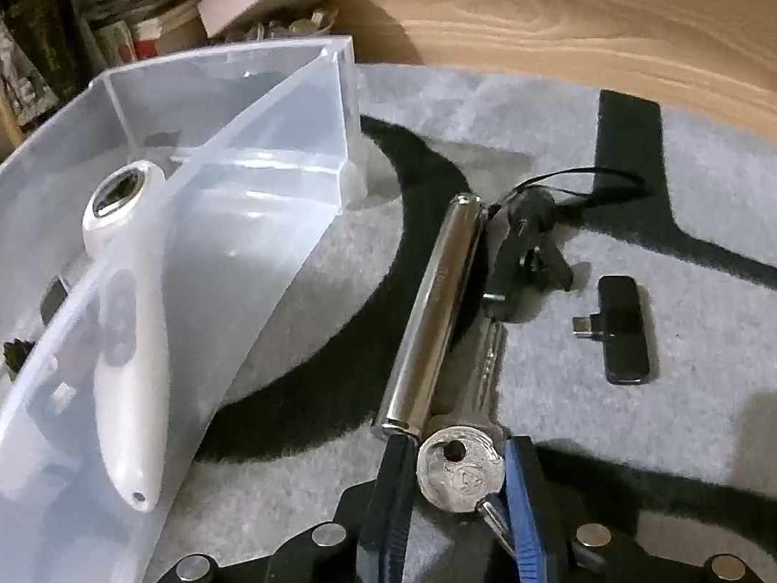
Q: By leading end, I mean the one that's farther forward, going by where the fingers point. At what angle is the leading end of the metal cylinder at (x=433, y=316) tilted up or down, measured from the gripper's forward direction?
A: up by 43 degrees
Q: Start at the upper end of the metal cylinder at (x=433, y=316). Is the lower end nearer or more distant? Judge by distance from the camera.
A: nearer
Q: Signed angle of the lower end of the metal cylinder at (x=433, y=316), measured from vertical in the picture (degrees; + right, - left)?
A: -18
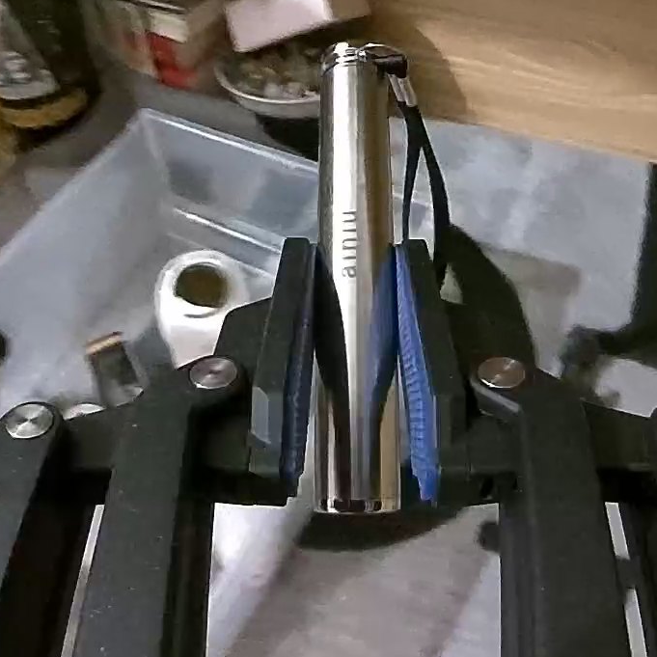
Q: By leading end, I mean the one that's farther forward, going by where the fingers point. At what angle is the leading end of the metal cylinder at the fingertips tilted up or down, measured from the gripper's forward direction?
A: up by 43 degrees
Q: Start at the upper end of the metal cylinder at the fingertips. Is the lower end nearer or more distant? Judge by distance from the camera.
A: nearer
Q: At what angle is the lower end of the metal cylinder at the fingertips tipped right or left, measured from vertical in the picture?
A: 0 degrees
